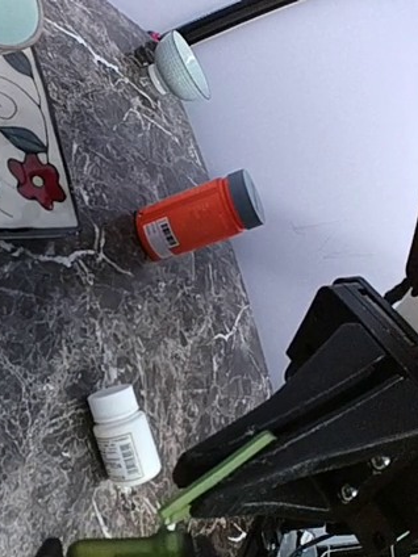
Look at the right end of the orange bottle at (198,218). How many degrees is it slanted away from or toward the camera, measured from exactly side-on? toward by 16°
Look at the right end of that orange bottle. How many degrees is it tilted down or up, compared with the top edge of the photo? up by 19°
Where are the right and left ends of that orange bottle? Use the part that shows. (258,198) and (138,239)
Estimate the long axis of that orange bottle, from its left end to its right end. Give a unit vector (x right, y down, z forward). (0.92, -0.27, -0.28)
